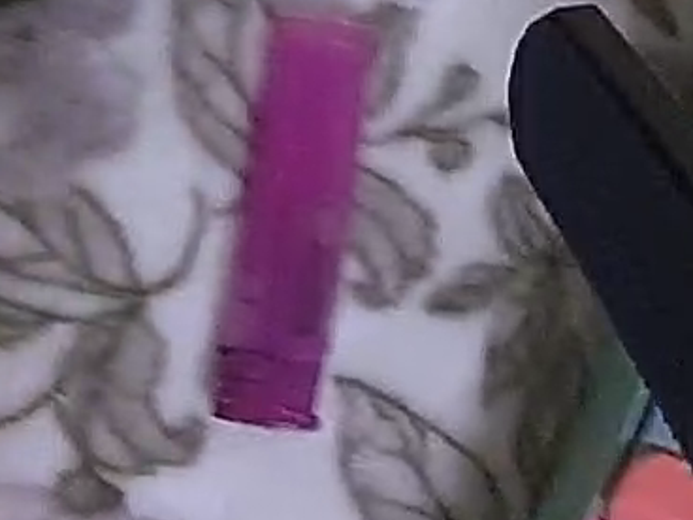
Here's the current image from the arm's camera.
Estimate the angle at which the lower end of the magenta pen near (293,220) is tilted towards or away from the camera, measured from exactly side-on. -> 4° towards the camera
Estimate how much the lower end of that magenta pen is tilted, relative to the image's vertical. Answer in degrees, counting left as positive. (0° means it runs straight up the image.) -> 11
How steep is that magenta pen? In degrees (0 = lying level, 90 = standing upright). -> 0°
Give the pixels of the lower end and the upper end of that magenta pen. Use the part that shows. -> (250,424) and (327,13)
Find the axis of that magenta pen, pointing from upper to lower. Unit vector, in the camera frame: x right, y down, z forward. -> (-0.15, 0.99, -0.04)
